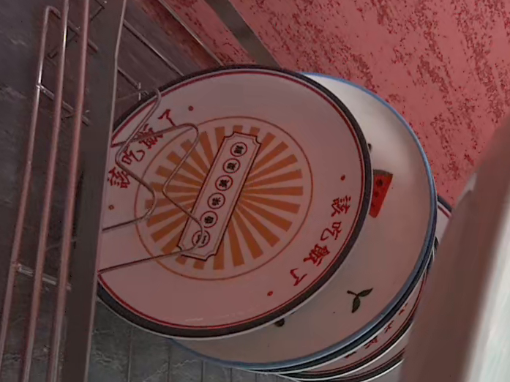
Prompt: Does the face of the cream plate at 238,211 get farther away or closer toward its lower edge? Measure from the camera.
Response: Closer.

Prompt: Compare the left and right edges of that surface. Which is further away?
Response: The left edge.

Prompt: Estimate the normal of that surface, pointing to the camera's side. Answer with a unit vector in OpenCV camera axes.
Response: (-0.25, -0.56, -0.79)

